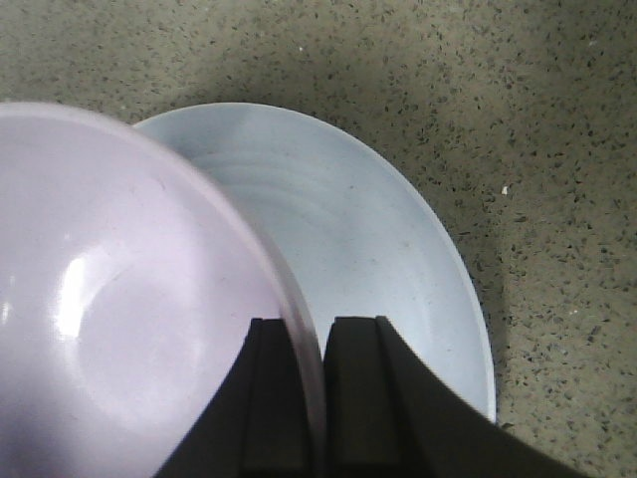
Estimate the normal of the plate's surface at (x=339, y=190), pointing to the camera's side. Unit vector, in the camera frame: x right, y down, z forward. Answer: x=-0.31, y=0.05, z=-0.95
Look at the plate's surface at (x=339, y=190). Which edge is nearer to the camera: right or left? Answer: right
